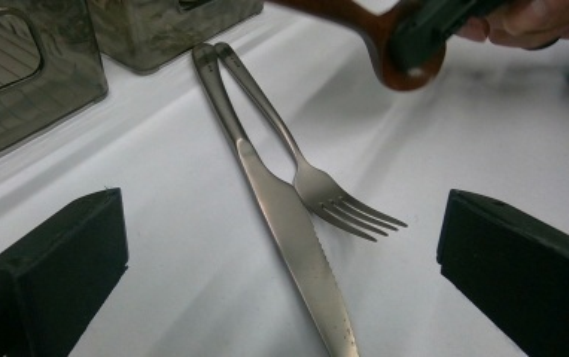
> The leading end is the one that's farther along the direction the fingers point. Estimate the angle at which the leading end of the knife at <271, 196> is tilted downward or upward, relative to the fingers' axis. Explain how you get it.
Ends: upper <192, 48>; lower <357, 356>
Axis, lower to upper (right, down, forward): (-0.44, -0.75, 0.51)
Fingers: (-0.09, -0.30, 0.95)
Result: Upward by 36°
